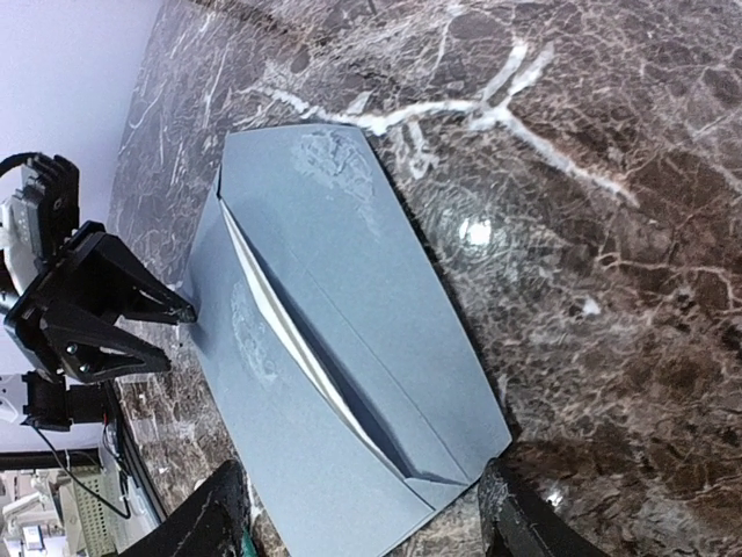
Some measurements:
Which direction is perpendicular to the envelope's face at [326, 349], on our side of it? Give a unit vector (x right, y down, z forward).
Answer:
[-0.69, -0.07, -0.72]
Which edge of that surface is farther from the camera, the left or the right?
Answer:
left
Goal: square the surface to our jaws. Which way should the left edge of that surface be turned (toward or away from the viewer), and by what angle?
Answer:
turn it 44 deg toward the viewer
